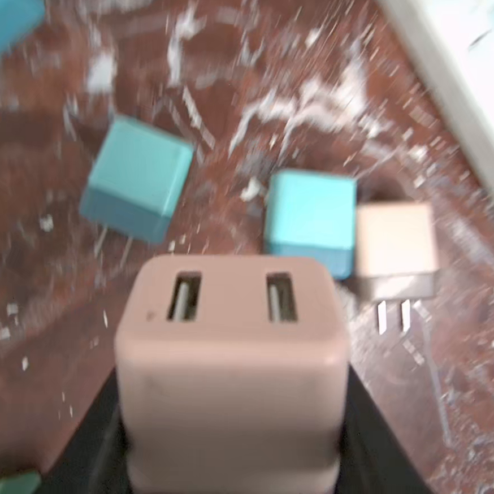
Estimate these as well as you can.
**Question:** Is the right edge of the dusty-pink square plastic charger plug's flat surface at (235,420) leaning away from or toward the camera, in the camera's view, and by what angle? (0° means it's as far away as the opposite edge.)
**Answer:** toward by 3 degrees

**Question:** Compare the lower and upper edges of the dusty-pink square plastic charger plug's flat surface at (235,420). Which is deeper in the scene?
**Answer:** lower

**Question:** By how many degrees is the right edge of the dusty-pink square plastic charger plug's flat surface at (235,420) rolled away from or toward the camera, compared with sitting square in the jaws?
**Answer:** toward by 2 degrees

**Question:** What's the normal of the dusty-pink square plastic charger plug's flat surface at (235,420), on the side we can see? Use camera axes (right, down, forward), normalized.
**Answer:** x=-0.01, y=0.50, z=-0.87

